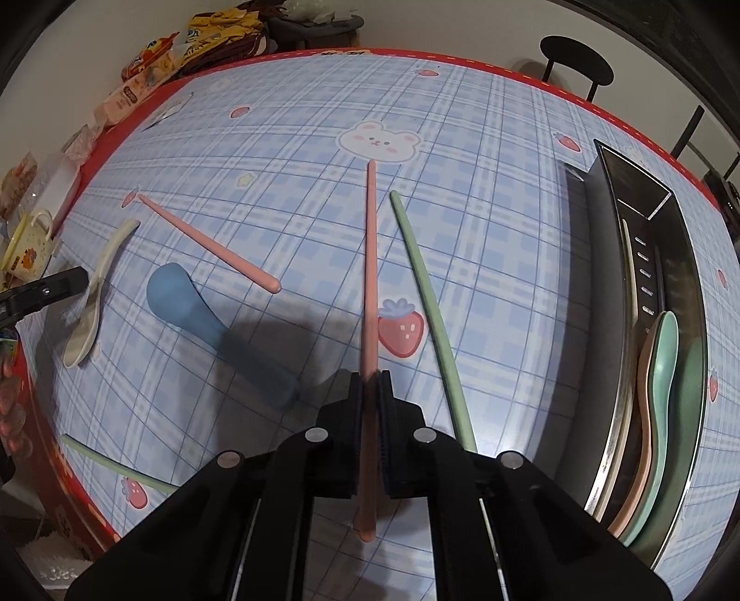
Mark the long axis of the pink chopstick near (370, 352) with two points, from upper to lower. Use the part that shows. (372, 160) and (368, 542)
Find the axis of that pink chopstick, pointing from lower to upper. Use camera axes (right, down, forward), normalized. (0.01, -0.90, 0.44)
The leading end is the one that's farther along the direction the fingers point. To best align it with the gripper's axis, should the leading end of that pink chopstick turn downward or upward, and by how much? turn it downward by 51 degrees
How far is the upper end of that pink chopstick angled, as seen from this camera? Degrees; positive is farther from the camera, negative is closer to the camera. 25
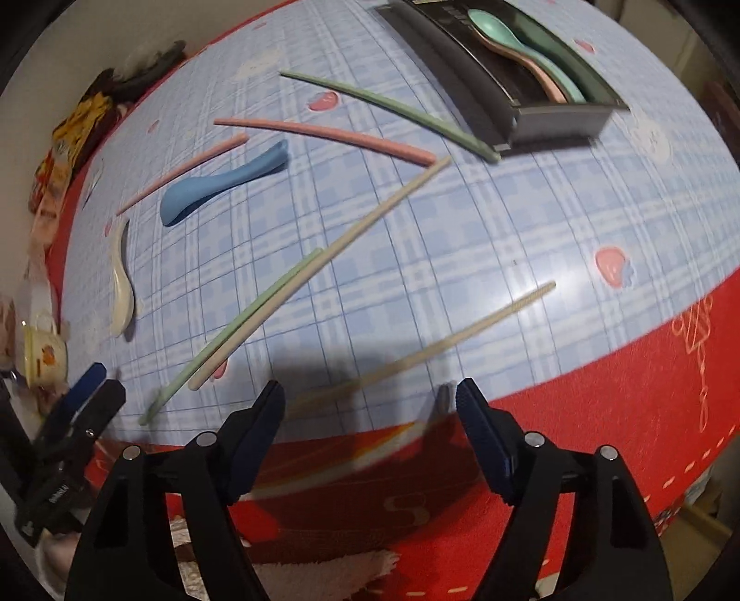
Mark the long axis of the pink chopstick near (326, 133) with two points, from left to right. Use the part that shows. (213, 121) and (435, 161)
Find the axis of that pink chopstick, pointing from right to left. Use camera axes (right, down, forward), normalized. (-0.85, -0.44, 0.29)
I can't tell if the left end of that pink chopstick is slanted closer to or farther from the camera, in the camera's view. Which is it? farther from the camera
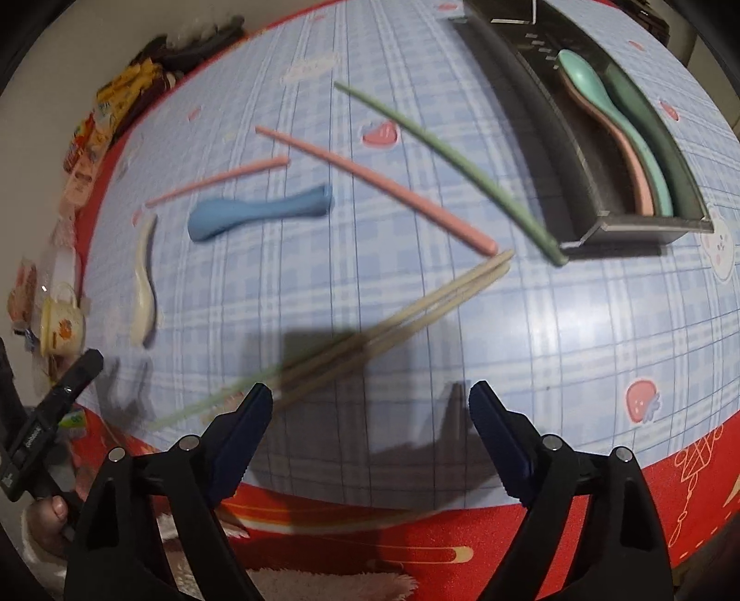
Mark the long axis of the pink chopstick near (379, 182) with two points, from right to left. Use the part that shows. (496, 253) and (255, 127)
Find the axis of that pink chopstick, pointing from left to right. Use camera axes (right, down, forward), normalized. (0.73, 0.59, -0.35)
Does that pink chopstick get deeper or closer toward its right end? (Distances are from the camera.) closer
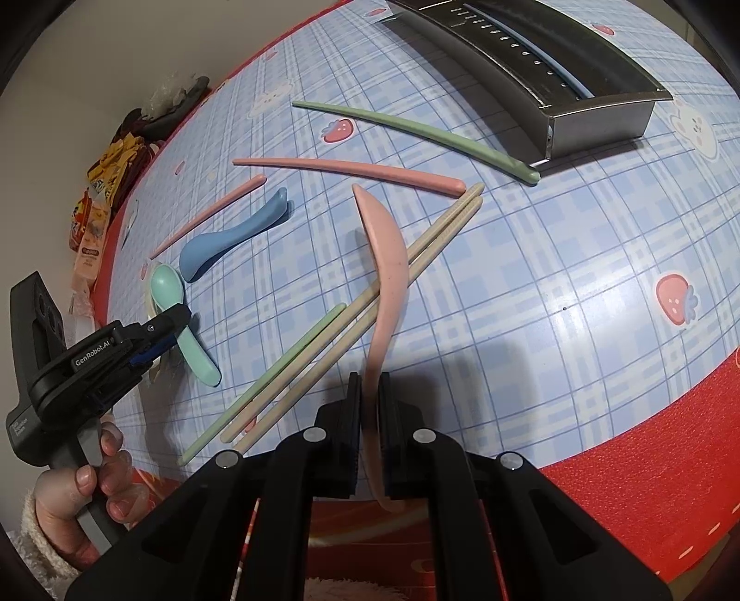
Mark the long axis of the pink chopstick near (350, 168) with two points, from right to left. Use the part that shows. (465, 190) and (232, 161)
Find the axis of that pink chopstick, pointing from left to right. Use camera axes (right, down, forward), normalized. (0.80, 0.37, -0.47)
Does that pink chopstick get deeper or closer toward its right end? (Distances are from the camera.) closer
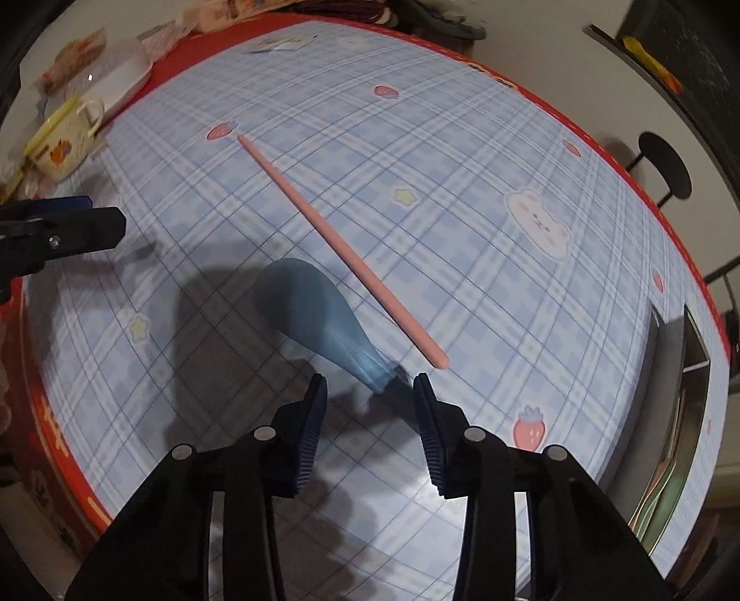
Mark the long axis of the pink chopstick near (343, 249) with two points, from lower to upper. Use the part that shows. (445, 368) and (238, 135)
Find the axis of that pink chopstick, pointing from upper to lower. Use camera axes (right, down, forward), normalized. (0.64, 0.74, -0.21)
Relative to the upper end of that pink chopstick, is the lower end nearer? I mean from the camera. yes
